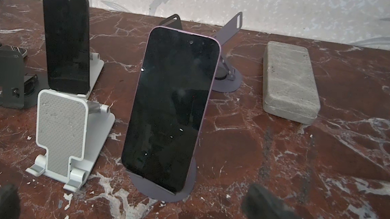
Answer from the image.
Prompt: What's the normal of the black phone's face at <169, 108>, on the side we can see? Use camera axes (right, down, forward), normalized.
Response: [-0.11, 0.18, -0.98]

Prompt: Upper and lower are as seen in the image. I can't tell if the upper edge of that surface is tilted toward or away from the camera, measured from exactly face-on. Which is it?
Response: toward the camera

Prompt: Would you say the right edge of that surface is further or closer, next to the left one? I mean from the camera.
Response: closer

